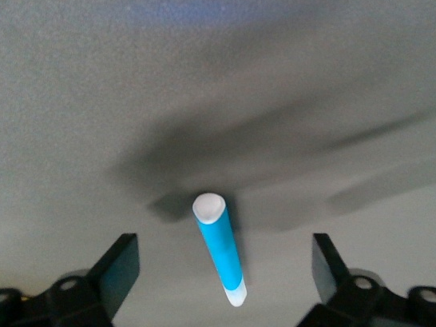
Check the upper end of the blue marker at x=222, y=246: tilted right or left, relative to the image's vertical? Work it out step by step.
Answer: Ends: upper x=204, y=193; lower x=241, y=305
Result: Left
